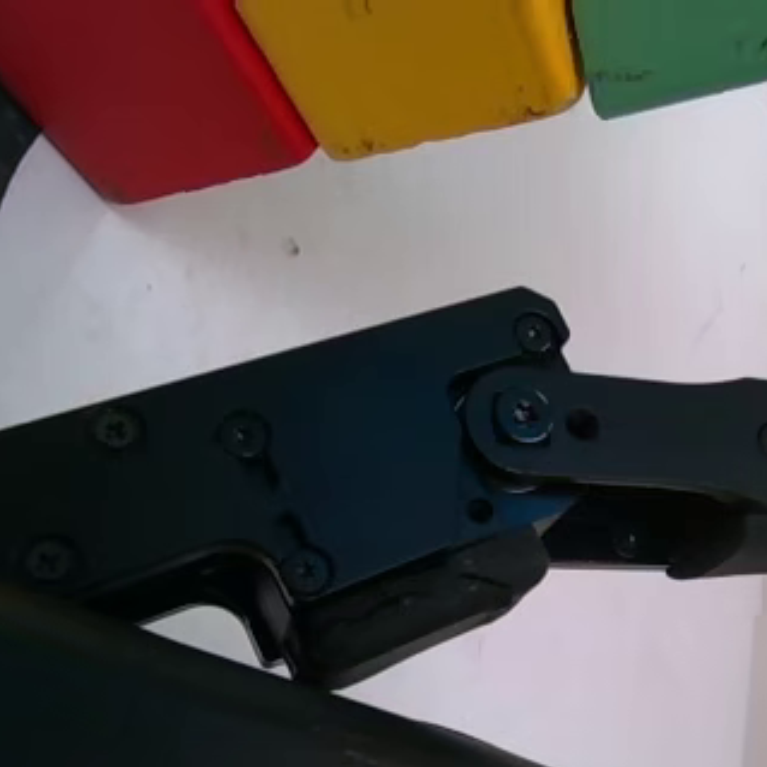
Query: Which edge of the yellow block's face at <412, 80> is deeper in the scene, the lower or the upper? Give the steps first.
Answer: Normal (right, down, forward): [-0.27, 0.77, -0.58]
Result: Lower
